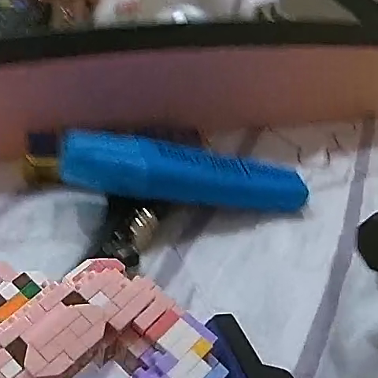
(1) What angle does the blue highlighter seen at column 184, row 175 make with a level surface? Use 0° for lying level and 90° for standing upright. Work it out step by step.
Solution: Ends: right column 308, row 197; left column 59, row 155
Axis, left to right (right, down, forward): (0.92, 0.14, 0.37)
Up: (0.15, -0.73, -0.67)
Result: 12 degrees
